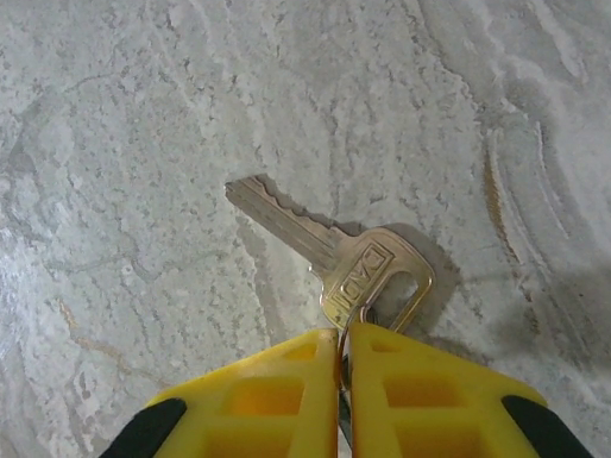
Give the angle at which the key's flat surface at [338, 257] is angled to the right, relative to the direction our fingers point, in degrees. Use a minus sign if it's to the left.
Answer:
-16
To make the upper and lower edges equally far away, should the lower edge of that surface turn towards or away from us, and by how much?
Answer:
Turn it 11 degrees towards us.
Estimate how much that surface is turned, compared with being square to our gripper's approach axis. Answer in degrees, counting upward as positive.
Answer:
25
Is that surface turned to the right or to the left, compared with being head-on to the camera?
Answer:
Left.
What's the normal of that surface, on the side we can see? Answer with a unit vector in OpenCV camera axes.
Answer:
[-0.33, 0.13, -0.94]
